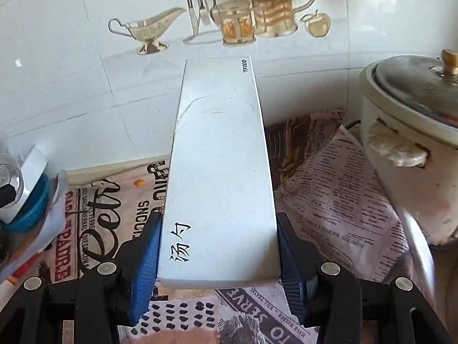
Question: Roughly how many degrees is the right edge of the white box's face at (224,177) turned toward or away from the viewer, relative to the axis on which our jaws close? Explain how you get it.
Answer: Normal (right, down, forward): (0.04, -0.51, -0.86)
Line between the fingertips: (1.00, 0.00, 0.06)
Result: 1° toward

